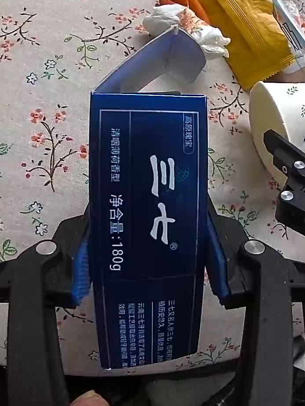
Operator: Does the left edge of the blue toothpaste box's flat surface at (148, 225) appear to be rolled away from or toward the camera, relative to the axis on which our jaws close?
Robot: Toward.
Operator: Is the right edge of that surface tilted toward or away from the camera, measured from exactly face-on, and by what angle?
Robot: Away by 11 degrees.
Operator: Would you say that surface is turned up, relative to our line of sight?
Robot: Nope.
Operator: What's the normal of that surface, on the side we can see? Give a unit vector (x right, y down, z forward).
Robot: [0.20, 0.19, -0.96]
